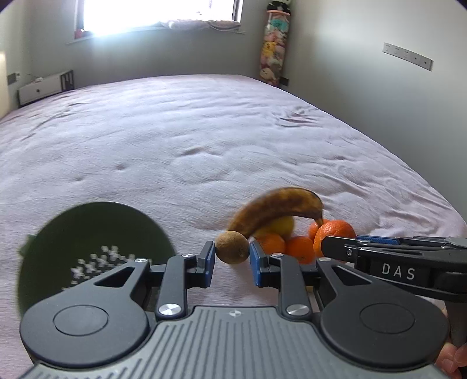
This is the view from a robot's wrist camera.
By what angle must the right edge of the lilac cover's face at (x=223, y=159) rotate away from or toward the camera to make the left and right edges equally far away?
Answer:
Turn it 8° toward the camera
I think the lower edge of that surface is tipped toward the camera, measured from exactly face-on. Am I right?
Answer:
Yes
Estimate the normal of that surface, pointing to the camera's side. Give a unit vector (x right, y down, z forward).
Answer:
x=0.10, y=-0.78, z=-0.62
